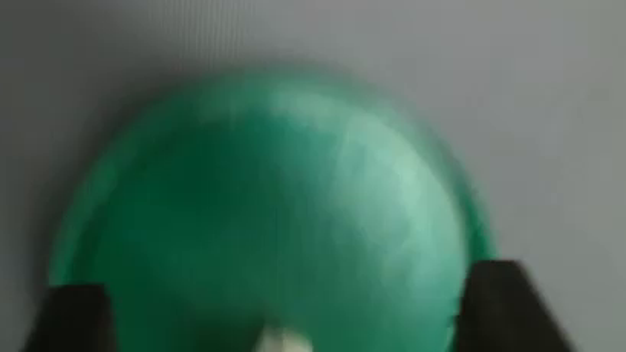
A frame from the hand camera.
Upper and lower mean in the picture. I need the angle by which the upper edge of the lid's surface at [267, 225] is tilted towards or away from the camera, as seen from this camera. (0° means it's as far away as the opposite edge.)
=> 21° towards
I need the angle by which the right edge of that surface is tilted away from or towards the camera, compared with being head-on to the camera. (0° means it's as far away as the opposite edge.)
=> 6° away
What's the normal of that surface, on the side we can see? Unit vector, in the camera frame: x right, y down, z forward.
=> [0.14, 0.32, -0.94]
